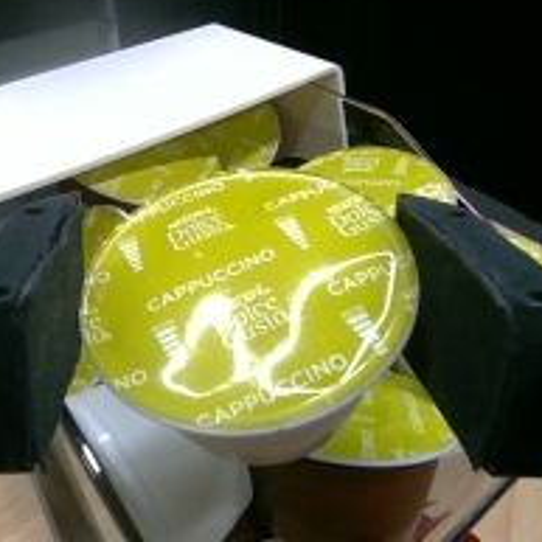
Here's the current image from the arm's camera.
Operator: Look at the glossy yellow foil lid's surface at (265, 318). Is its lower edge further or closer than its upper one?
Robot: Closer
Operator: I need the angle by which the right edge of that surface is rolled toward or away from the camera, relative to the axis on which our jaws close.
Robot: 11 degrees toward the camera
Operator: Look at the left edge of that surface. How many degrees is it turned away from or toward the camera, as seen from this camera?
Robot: 5 degrees away from the camera
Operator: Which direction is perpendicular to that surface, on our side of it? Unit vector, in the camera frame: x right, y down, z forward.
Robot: x=-0.08, y=-0.58, z=-0.81
